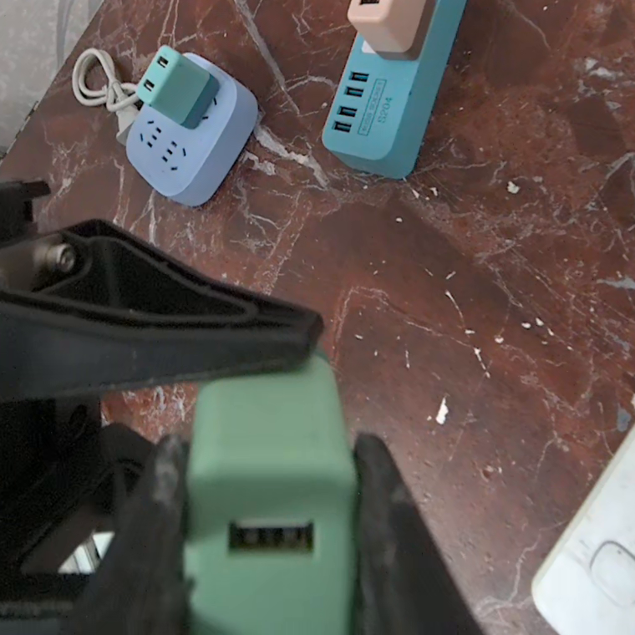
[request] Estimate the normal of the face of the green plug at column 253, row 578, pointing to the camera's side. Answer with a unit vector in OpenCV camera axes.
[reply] [0.10, 0.28, -0.95]
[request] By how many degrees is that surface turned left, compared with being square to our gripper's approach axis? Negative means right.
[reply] 0
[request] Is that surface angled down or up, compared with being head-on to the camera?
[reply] down
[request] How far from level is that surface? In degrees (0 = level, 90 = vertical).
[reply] 44 deg
